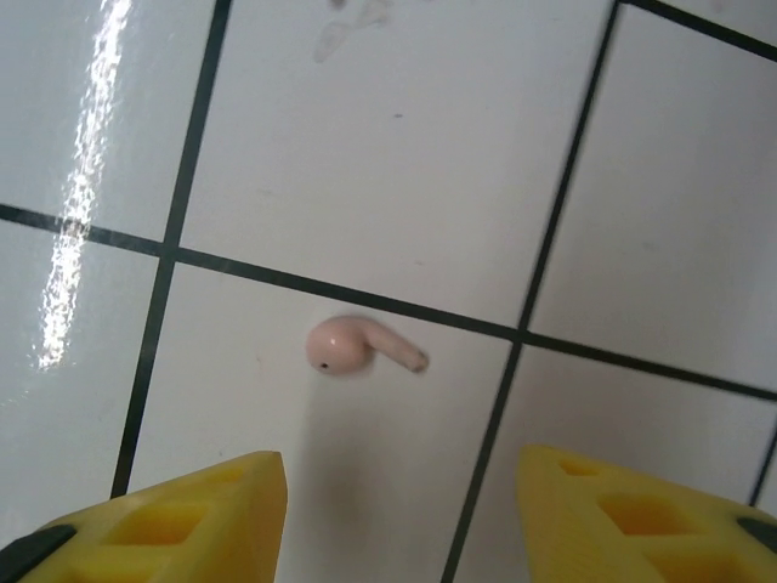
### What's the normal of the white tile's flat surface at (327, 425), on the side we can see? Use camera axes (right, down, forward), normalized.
[0.14, 0.14, -0.98]

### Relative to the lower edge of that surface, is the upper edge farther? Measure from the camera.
no

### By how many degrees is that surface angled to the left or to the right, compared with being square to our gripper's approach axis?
to the right by 9°

